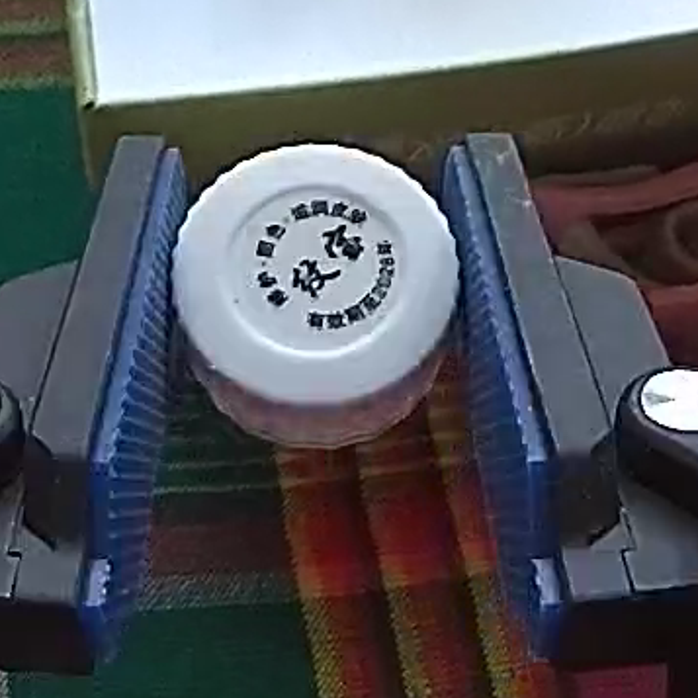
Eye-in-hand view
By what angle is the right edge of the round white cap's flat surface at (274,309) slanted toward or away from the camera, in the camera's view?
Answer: toward the camera by 7 degrees
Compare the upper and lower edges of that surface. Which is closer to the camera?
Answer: the lower edge
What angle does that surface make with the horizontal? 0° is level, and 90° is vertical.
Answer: 10 degrees
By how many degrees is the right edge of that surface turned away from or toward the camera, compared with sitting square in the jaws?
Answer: toward the camera by 6 degrees
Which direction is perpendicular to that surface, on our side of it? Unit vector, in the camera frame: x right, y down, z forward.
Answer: [-0.06, -0.25, -0.97]
